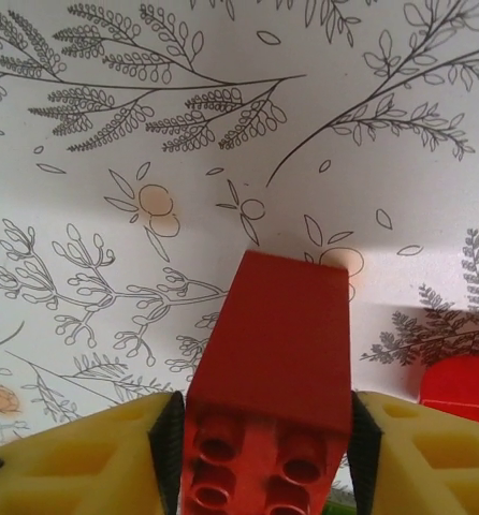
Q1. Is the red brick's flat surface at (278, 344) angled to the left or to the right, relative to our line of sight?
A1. to the right

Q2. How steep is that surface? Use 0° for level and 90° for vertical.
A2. 89 degrees

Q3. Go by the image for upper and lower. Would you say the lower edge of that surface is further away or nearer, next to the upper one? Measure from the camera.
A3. nearer

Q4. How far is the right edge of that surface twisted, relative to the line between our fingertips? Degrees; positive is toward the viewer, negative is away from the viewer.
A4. -8

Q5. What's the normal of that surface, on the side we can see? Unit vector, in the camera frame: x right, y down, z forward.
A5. [0.09, -0.84, -0.53]

